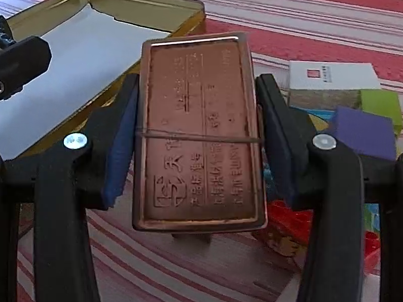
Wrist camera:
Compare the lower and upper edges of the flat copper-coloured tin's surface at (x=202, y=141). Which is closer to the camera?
lower
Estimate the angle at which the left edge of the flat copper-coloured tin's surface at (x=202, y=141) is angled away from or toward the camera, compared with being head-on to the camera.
away by 7°
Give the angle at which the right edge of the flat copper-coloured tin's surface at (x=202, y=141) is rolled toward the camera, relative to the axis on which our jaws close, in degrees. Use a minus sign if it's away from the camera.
7
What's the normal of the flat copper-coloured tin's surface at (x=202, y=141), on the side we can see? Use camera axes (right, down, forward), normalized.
[-0.11, -0.27, -0.96]
